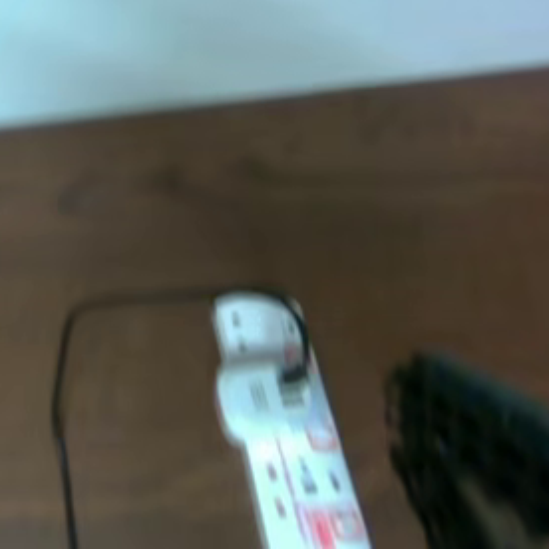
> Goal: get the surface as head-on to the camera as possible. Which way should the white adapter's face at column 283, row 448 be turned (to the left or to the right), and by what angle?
Turn it 13° to the left
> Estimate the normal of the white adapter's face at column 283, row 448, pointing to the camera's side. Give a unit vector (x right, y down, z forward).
(0.21, -0.37, -0.91)
